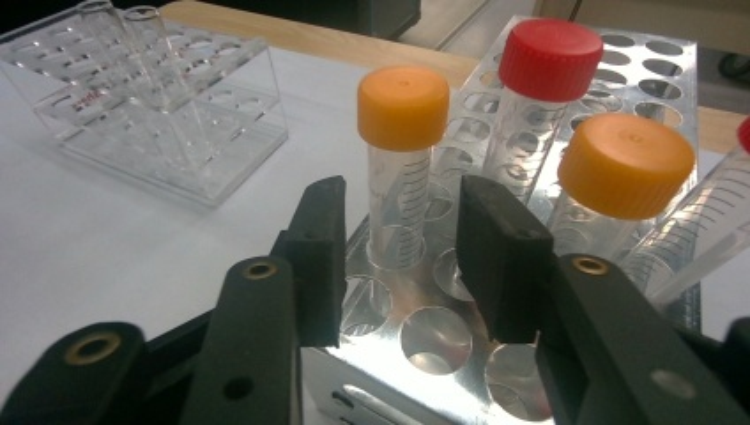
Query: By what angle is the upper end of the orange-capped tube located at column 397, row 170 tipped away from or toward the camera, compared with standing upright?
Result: 0 degrees
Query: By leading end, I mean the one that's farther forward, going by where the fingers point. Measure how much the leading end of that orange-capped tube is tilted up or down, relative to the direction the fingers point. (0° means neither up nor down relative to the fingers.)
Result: Down by 60 degrees
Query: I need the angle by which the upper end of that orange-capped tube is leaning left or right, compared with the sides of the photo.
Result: Right by 2 degrees
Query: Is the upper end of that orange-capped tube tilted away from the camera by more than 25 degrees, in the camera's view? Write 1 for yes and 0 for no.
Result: 0
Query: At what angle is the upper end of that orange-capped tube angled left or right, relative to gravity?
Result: 0 degrees
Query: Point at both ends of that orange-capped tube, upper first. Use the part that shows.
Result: column 400, row 67 and column 394, row 267
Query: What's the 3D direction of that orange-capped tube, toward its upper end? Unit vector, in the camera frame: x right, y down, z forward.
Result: x=-0.02, y=-0.67, z=-0.74
